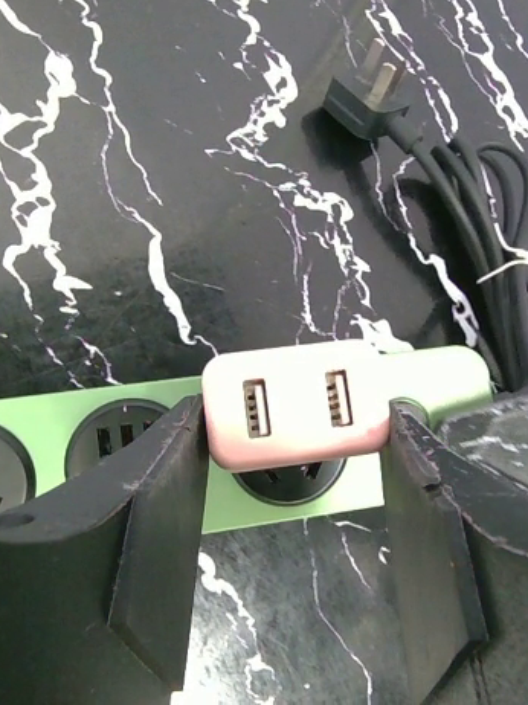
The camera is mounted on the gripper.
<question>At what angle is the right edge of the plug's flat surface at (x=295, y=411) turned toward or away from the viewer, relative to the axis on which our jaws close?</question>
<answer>Away by 2 degrees</answer>
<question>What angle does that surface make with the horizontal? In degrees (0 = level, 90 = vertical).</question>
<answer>25 degrees</answer>
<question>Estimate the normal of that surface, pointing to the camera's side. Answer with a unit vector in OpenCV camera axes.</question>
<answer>[-0.04, -0.01, -1.00]</answer>
